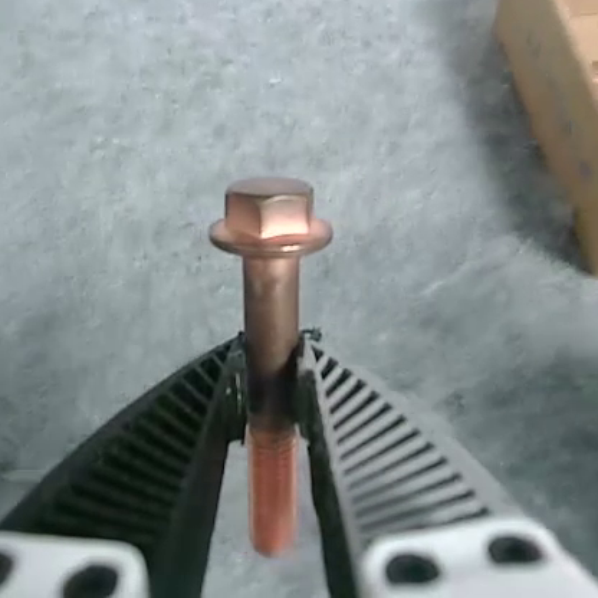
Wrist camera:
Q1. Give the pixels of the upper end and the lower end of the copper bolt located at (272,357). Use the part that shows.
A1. (270,178) and (273,555)

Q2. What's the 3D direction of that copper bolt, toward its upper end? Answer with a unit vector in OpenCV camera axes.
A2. (0.01, -0.90, -0.44)

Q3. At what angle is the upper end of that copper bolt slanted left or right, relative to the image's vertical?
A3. 0 degrees

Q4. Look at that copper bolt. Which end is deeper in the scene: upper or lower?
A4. Lower

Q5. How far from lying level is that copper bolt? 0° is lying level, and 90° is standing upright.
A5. 52 degrees

